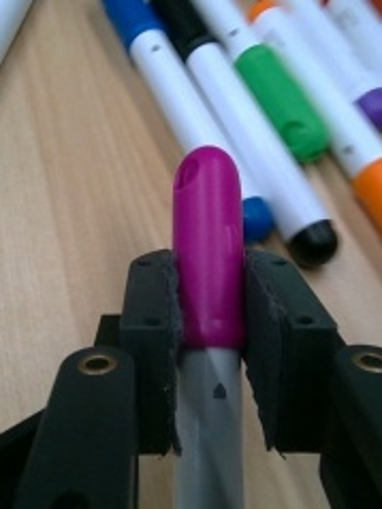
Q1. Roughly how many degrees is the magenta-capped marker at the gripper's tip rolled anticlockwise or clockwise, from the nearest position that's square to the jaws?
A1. 2 degrees anticlockwise

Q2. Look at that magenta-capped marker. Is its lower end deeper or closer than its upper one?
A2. Closer

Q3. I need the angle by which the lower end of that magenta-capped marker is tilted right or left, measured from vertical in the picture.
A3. 3 degrees right

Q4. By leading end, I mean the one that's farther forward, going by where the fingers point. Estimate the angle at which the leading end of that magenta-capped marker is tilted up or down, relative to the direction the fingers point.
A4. 49 degrees up

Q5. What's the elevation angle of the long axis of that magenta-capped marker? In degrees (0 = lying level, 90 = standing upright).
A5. 5 degrees

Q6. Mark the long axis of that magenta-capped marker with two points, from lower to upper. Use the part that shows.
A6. [215, 349] and [203, 145]

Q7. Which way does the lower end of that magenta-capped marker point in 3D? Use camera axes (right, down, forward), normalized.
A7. x=0.04, y=0.92, z=-0.39

